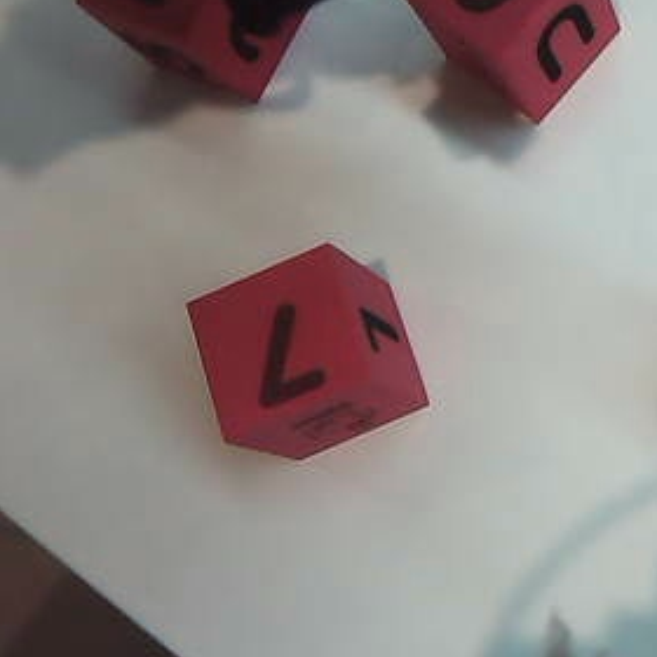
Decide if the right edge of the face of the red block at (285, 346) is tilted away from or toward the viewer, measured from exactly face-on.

Toward

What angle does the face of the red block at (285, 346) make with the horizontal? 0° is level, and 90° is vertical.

1 deg

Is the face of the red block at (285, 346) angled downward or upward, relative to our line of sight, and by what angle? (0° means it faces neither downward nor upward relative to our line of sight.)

Up by 15 deg

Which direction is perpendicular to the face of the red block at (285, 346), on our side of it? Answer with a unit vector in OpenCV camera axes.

x=-0.41, y=-0.24, z=-0.88

